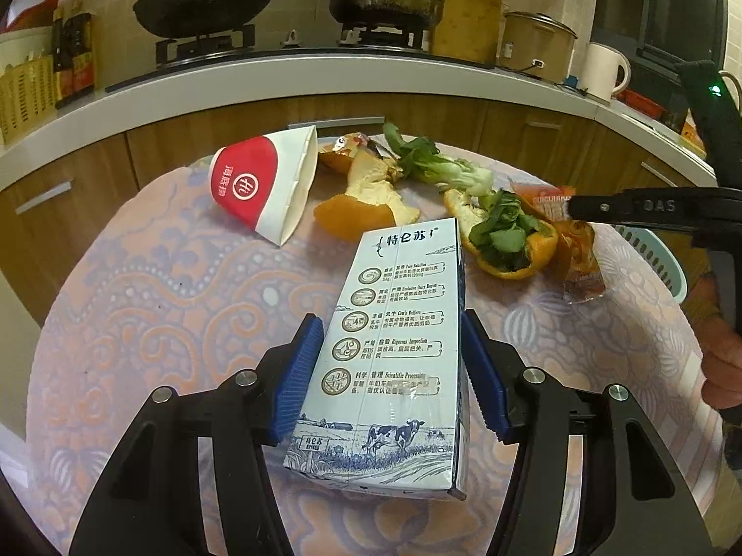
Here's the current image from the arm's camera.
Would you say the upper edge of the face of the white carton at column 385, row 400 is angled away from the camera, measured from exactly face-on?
Yep
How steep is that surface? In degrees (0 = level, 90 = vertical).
24°
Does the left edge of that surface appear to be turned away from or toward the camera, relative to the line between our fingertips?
Away
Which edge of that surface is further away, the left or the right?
Left
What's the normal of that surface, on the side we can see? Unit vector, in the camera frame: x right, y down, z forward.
x=-0.30, y=-0.76, z=-0.59
